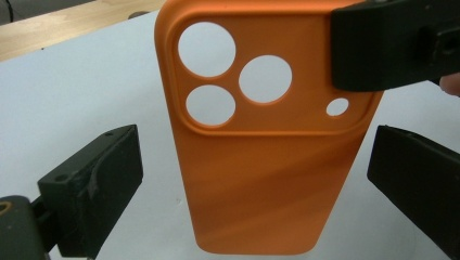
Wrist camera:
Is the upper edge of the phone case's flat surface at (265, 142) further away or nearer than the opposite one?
nearer
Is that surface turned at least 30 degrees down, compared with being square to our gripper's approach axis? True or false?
false
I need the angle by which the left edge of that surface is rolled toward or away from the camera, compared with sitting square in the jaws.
2 degrees away
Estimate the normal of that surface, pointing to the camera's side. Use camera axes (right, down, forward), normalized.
(-0.03, 0.61, -0.80)
